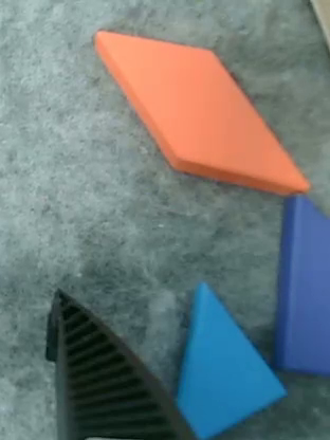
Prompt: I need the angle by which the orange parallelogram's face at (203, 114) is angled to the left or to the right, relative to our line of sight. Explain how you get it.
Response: Normal (right, down, forward): [0.15, -0.25, -0.96]
Result: 13° right

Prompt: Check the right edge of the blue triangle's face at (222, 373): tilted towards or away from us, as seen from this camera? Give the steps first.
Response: Normal (right, down, forward): [0.10, -0.21, -0.97]
Result: Away

